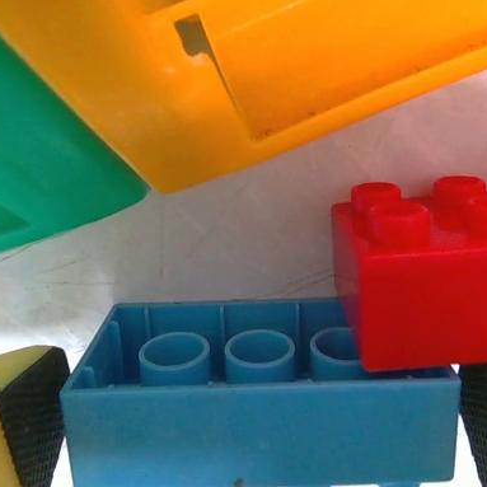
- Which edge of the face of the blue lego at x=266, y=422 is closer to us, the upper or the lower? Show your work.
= Normal (right, down, forward): (-0.03, 0.30, -0.95)
Result: upper
